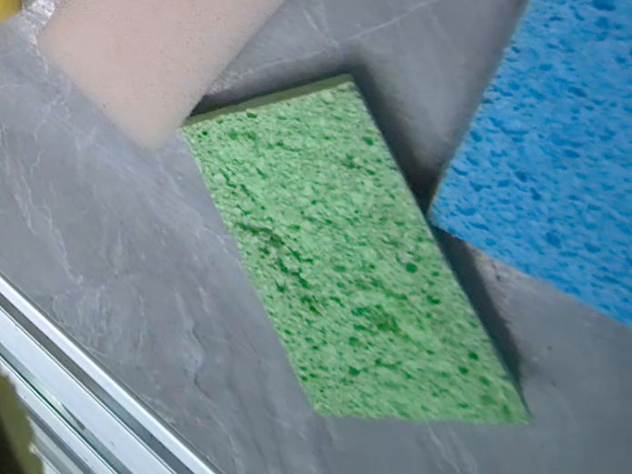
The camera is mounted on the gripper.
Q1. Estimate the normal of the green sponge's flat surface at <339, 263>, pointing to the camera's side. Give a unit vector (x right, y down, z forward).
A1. [-0.17, 0.46, -0.87]

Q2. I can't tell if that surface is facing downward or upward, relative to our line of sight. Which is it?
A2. Down.

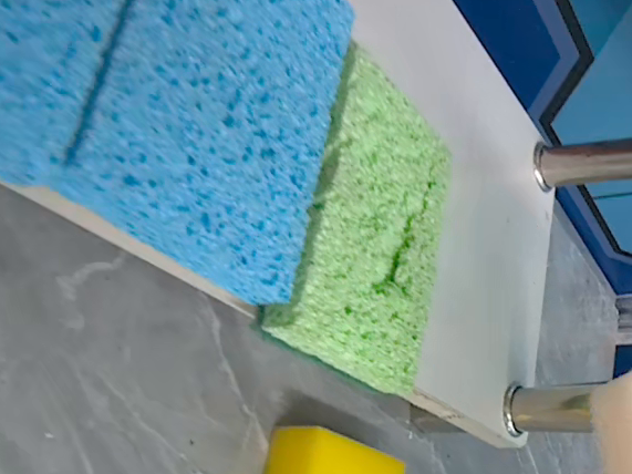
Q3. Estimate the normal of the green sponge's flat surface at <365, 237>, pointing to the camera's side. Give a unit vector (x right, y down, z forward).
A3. [0.76, -0.11, -0.65]

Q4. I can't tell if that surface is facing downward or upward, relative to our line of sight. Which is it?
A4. Up.

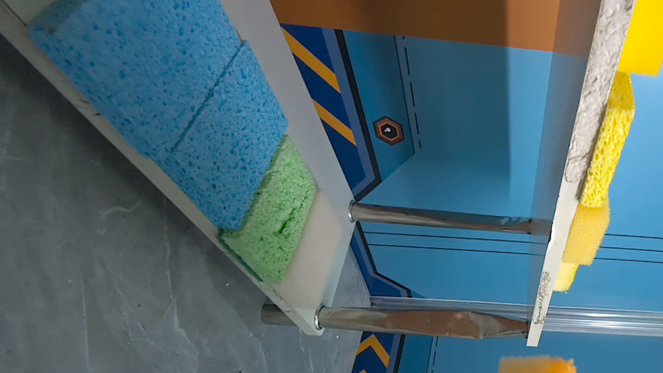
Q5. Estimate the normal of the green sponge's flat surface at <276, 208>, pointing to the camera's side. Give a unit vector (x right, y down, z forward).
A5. [0.91, 0.03, -0.41]

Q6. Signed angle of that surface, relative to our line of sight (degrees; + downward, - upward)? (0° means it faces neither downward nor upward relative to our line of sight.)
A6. 3

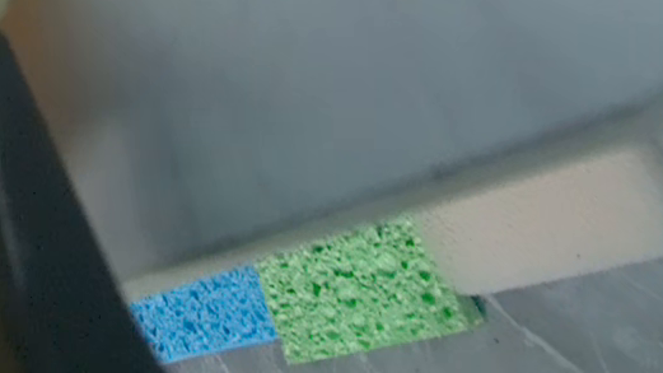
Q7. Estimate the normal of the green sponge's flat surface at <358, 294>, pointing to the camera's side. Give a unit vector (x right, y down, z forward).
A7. [-0.48, 0.20, -0.85]

